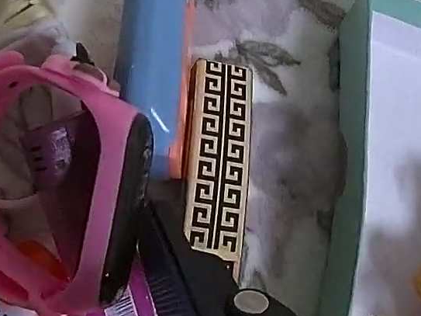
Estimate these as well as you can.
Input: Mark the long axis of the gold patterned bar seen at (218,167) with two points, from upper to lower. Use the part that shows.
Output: (219,57) and (211,276)
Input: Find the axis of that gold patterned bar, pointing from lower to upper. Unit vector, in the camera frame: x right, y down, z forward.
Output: [0.03, -0.94, 0.35]
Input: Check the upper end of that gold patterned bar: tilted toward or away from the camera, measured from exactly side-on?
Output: away from the camera
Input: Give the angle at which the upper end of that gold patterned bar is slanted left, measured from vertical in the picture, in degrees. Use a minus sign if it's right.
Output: -2
